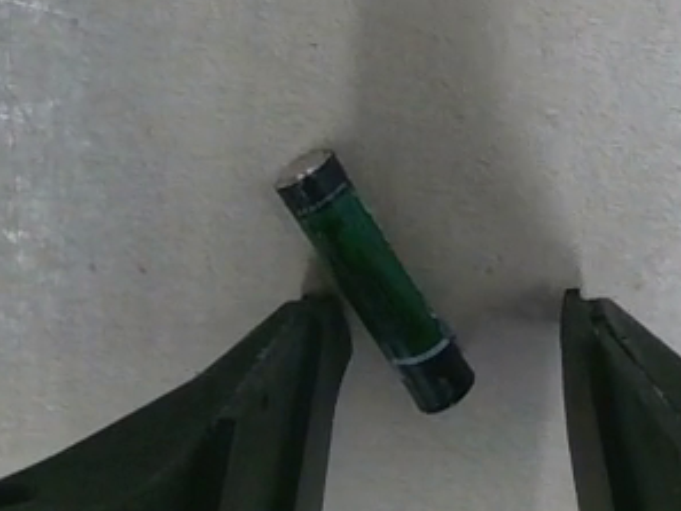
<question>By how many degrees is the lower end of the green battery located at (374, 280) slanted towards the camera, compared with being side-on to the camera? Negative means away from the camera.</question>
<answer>-23</answer>
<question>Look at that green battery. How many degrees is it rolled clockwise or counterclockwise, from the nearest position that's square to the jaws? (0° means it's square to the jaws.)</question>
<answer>Counterclockwise by 32°</answer>
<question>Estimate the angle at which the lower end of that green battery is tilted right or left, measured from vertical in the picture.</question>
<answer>Right by 33°</answer>
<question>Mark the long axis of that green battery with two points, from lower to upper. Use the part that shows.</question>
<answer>(454, 403) and (295, 160)</answer>
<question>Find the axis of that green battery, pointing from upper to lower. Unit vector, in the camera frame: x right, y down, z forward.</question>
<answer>(0.52, 0.78, 0.35)</answer>
